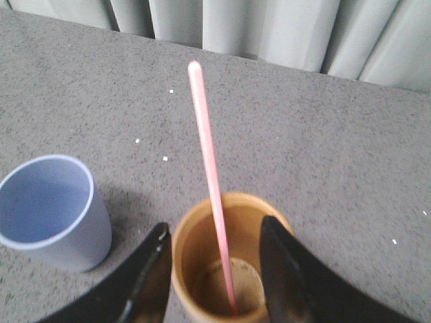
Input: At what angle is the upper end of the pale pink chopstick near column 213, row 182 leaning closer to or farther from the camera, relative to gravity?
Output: Farther by 32°
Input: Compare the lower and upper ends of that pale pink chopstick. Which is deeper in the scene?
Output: Lower
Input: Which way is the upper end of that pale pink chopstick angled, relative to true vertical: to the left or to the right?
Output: Left
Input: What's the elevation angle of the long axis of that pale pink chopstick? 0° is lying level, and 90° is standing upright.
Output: 57°
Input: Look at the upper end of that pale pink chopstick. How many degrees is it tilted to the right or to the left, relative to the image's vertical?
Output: Left by 9°
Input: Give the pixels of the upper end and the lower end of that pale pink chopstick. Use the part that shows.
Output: column 193, row 60 and column 234, row 314
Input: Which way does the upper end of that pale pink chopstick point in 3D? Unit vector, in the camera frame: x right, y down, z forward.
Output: x=-0.14, y=-0.90, z=-0.41
